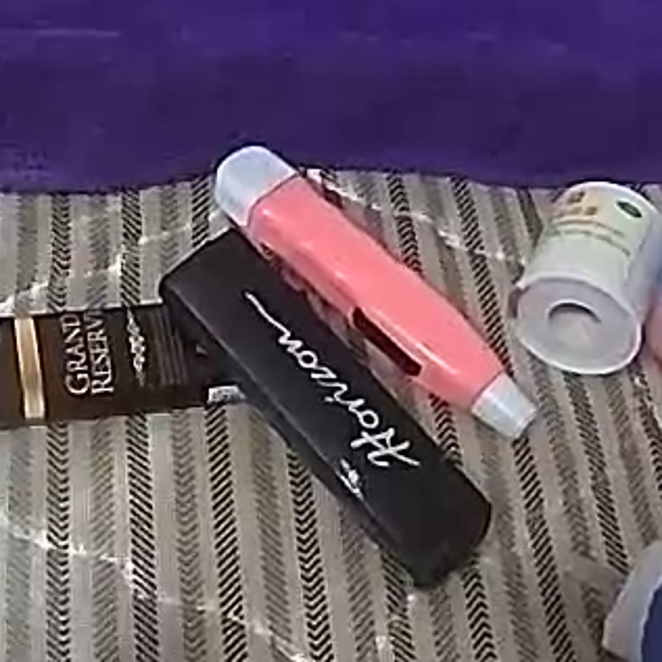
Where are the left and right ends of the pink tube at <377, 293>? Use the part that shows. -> <223, 161> and <530, 425>
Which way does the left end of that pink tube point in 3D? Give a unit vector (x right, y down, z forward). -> [-0.72, -0.64, 0.27]
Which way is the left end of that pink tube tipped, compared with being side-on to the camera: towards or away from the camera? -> away
